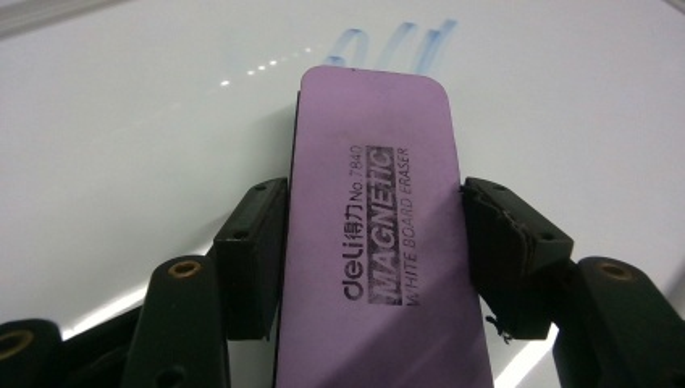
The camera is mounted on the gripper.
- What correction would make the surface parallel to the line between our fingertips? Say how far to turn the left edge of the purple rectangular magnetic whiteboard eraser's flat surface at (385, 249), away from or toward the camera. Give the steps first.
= Normal (right, down, forward): (0.12, -0.42, -0.90)
Line between the fingertips: (1.00, 0.00, 0.00)
Result: turn it away from the camera by 7°
